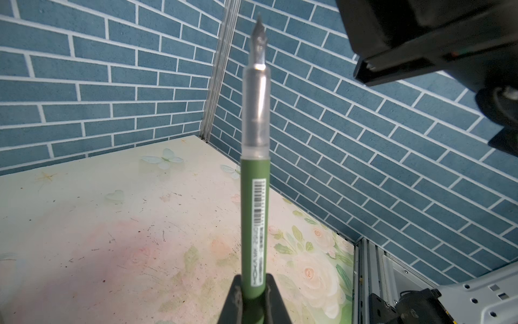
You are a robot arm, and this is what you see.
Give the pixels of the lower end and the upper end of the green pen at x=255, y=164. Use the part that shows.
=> x=252, y=300 and x=257, y=17
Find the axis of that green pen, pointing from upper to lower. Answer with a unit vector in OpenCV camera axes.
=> [-0.02, 0.99, 0.12]
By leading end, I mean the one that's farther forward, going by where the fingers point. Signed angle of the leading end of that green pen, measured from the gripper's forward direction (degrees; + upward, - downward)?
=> 75
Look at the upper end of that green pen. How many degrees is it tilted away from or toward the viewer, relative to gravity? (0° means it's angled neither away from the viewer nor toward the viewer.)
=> away by 19 degrees
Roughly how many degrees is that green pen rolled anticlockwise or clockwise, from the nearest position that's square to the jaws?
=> clockwise by 1 degree
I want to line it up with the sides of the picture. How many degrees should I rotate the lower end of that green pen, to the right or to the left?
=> turn it right by 1 degree
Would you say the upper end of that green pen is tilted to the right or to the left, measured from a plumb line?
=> left
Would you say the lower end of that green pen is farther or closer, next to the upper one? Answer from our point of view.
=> farther
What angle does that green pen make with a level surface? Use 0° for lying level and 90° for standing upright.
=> 61 degrees
